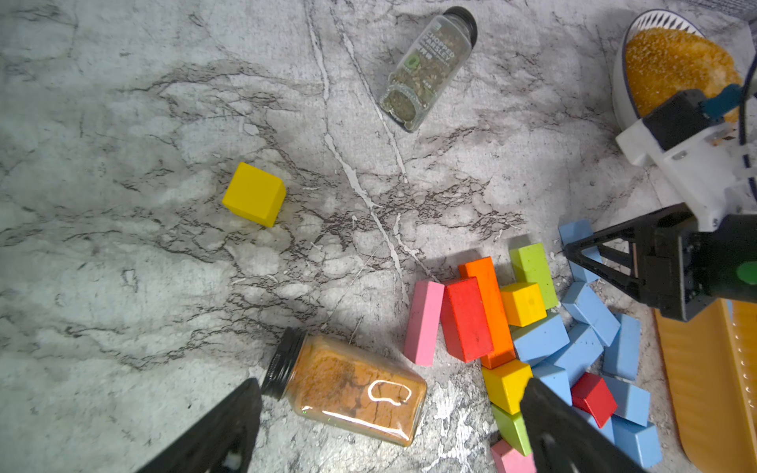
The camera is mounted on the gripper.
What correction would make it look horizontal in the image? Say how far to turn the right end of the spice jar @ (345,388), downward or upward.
turn it upward by 24 degrees
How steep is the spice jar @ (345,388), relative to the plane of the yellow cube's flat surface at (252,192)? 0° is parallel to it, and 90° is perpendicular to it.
0 degrees
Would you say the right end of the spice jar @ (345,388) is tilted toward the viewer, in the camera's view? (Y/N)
N
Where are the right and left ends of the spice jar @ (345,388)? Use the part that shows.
(420,421) and (273,356)
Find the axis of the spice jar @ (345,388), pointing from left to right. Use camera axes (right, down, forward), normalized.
[0.87, 0.46, 0.14]
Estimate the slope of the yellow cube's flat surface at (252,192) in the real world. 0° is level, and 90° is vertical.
2 degrees
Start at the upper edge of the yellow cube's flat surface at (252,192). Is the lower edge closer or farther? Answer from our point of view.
closer
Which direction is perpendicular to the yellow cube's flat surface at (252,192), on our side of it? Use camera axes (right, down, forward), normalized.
[0.23, -0.12, -0.97]
